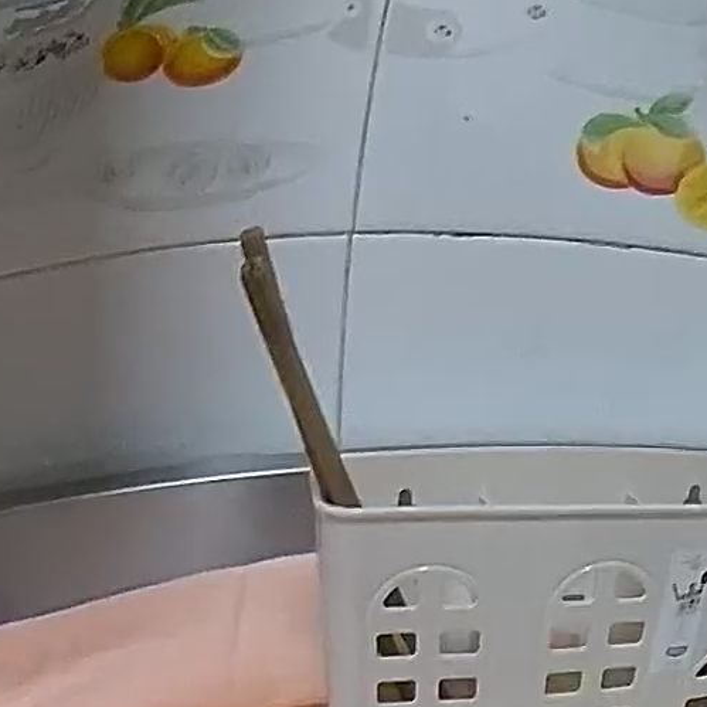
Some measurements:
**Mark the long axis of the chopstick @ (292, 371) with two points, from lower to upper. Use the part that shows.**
(345, 512) and (244, 230)

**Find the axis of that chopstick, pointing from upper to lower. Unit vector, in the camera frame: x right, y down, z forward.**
[0.28, 0.84, 0.47]

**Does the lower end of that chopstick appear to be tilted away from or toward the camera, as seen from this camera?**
Away

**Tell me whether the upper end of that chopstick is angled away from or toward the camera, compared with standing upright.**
Toward

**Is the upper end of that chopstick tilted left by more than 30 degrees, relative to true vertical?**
No

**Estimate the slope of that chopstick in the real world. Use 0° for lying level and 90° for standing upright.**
65 degrees

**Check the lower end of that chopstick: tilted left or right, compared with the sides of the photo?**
Right

